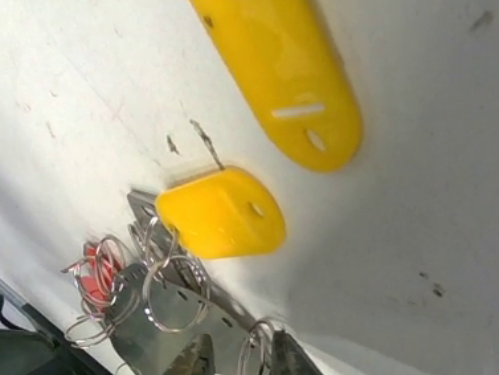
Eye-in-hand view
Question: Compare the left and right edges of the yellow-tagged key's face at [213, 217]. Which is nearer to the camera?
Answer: right

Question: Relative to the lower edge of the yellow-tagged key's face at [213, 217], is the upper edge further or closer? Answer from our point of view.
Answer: closer

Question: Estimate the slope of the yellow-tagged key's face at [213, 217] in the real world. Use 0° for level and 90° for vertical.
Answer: 7 degrees

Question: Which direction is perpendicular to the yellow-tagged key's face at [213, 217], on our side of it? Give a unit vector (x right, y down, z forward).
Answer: x=-0.61, y=0.57, z=-0.56

